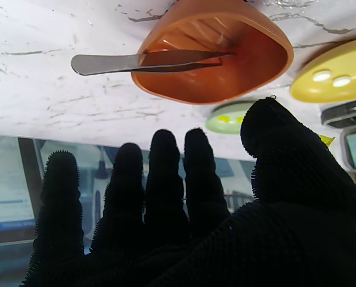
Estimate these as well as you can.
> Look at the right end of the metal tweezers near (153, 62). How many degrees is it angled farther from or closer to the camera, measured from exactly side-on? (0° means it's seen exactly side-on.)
farther by 41°
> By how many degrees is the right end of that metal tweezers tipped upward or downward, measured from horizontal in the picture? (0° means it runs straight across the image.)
up by 3°
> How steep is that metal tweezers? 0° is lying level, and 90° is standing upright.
25°
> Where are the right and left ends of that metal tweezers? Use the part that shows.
(233, 57) and (71, 66)
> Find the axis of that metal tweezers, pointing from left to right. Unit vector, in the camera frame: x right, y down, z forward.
[0.74, -0.26, 0.62]
